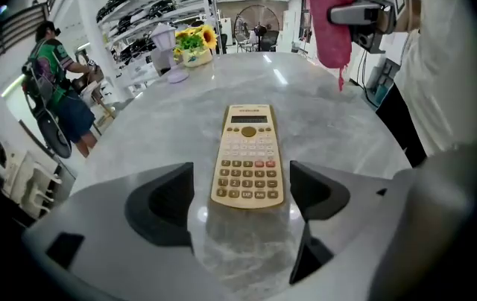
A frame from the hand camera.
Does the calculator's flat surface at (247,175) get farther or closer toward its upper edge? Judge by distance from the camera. Farther
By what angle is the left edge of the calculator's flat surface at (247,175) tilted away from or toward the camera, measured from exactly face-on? Away by 1°
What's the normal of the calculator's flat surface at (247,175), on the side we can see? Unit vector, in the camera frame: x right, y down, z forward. x=-0.08, y=-0.47, z=-0.88
